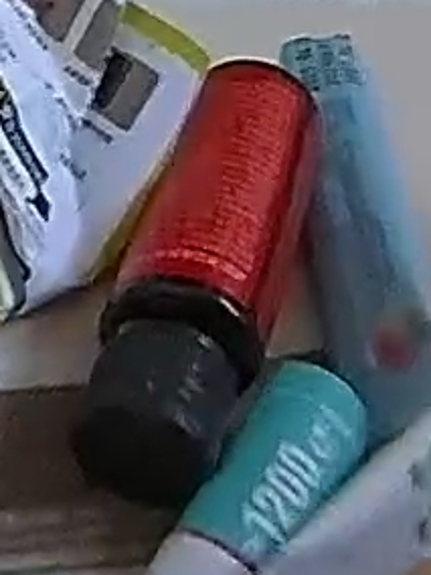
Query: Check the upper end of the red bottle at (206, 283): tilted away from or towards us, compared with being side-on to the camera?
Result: Away
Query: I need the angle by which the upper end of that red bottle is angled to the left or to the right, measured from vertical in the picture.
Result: 18° right
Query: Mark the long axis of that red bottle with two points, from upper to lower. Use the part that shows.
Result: (269, 63) and (129, 498)
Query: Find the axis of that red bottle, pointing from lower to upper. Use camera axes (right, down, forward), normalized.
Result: (0.24, -0.74, 0.63)
